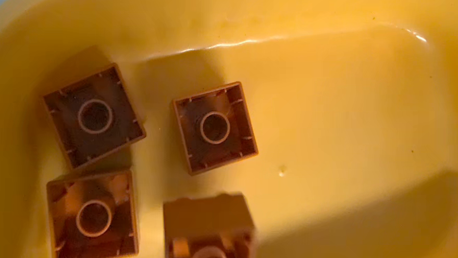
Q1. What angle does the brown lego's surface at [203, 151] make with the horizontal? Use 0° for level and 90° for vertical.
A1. 2°

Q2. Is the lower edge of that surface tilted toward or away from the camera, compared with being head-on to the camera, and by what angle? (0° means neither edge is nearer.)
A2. away by 4°

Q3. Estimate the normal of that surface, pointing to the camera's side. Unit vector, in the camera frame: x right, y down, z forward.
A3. [0.20, 0.00, -0.98]

